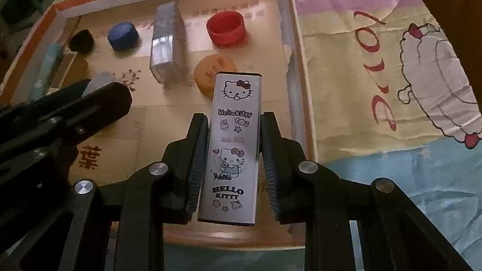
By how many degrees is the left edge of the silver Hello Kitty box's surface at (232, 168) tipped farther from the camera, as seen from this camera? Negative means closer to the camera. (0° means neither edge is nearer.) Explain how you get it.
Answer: Normal (right, down, forward): (-0.08, -0.31, -0.95)
Result: 6
